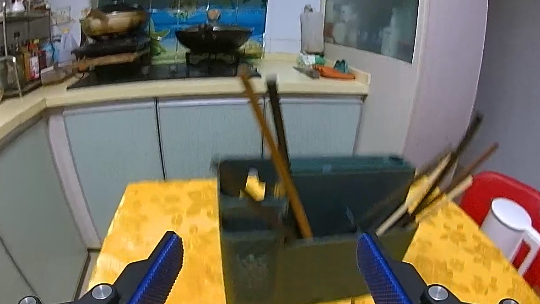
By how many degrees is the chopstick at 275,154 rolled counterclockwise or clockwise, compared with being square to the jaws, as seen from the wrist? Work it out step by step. Ends: lower 310,238; upper 240,71
Axis, upper to lower (right, down, forward): (0.34, 0.80, 0.49)
Fingers: (-0.02, -0.22, 0.98)
Result: 22° counterclockwise
